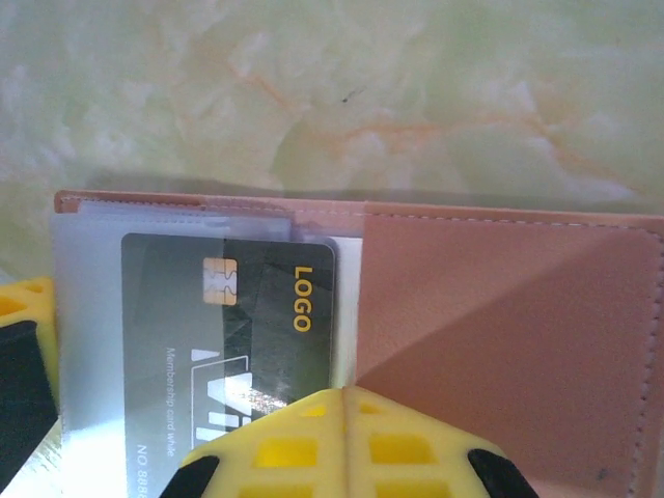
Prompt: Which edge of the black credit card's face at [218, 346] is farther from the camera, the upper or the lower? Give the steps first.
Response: Normal (right, down, forward): [-0.23, 0.09, -0.97]
Result: Lower.

